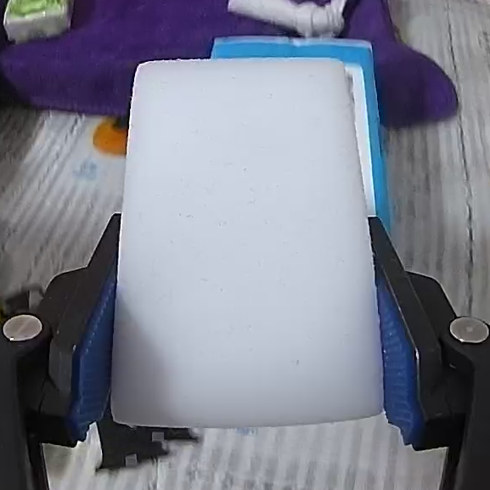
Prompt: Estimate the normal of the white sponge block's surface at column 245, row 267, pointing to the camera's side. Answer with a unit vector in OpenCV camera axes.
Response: [0.01, -0.27, -0.96]

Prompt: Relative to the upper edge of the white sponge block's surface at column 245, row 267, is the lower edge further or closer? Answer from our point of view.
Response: Closer

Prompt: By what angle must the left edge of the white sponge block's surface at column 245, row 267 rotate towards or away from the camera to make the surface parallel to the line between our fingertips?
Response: Turn it away from the camera by 1°

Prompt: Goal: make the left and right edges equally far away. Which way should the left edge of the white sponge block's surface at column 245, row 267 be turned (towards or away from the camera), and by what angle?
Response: Turn it away from the camera by 1°

